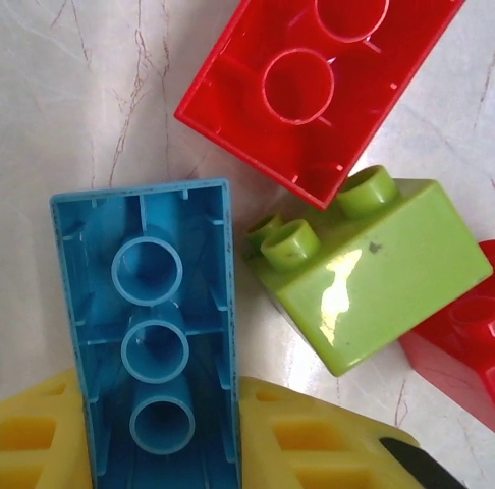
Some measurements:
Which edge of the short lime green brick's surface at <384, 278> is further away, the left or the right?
the right edge
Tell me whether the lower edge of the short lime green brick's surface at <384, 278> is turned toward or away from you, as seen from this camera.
away from me
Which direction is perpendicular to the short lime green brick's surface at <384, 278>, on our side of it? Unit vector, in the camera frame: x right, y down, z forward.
[0.19, 0.17, -0.97]
